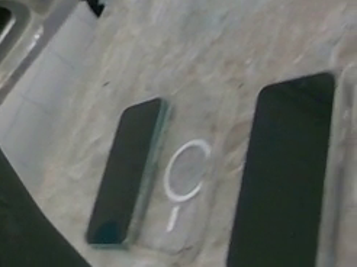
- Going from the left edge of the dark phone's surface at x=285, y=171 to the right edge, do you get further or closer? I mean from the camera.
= closer
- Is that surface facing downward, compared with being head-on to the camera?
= no
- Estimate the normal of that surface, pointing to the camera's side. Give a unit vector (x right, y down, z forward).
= [-0.73, -0.46, -0.50]
